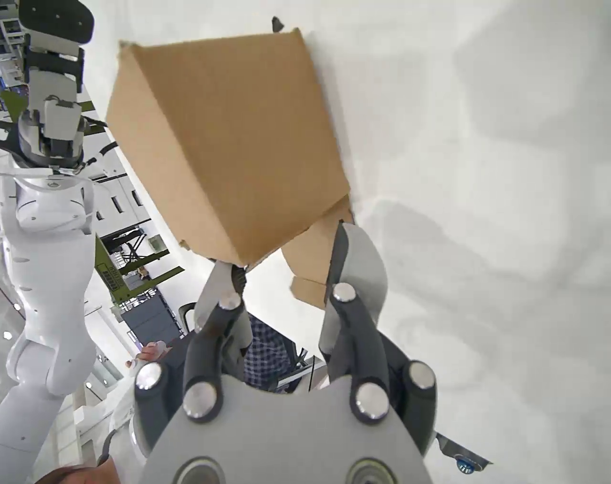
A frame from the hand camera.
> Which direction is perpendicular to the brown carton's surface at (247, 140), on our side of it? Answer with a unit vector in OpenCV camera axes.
[0.63, 0.10, -0.77]
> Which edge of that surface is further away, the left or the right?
right
